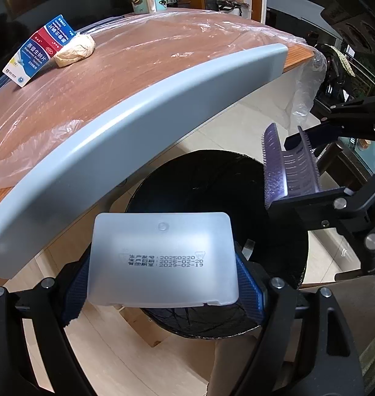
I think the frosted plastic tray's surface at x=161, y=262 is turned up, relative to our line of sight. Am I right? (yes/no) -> yes
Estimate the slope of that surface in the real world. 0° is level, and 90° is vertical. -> 9 degrees
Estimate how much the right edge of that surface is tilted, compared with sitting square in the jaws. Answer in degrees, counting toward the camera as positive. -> 1
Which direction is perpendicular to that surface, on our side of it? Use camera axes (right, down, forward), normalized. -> (0.11, -0.49, -0.86)
